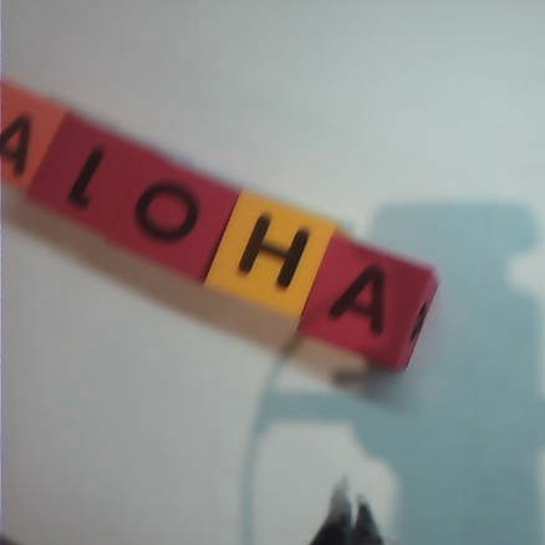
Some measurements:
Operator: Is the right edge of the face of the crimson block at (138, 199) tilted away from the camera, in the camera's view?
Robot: No
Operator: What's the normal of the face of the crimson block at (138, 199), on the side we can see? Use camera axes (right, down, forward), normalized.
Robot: [-0.34, -0.16, -0.93]
